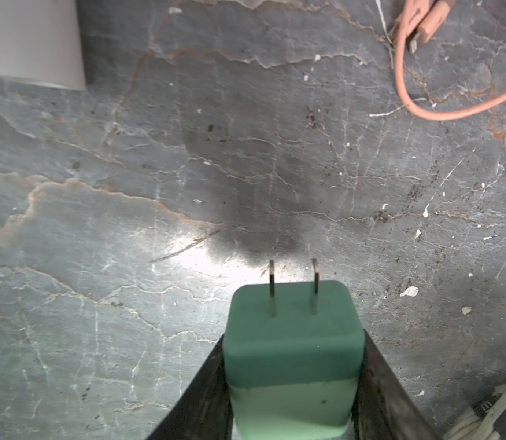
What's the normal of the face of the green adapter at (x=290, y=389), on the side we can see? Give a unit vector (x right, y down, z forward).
[-0.06, 0.43, -0.90]
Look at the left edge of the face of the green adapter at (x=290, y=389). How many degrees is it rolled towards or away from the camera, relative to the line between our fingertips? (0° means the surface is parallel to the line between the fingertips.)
5 deg towards the camera
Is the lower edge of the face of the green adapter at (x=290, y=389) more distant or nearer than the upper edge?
more distant
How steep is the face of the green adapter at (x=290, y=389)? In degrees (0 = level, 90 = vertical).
9 deg
